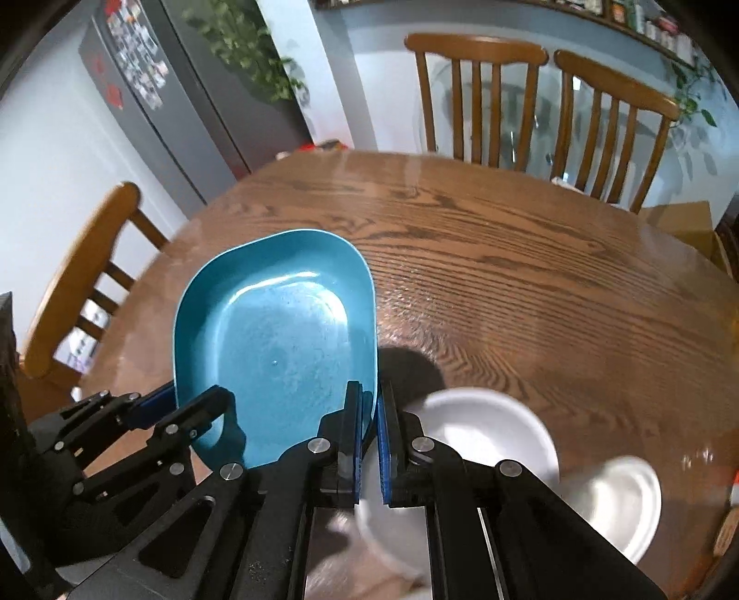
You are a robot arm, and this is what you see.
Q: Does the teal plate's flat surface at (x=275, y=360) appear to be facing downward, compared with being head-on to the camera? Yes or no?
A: No.
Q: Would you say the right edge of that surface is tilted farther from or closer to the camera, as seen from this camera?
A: Closer.
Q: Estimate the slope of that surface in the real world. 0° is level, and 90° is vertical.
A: 7 degrees.
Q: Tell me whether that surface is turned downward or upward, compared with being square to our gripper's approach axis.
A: Up.
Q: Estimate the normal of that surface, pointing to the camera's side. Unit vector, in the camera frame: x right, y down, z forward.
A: x=-0.14, y=-0.44, z=-0.89
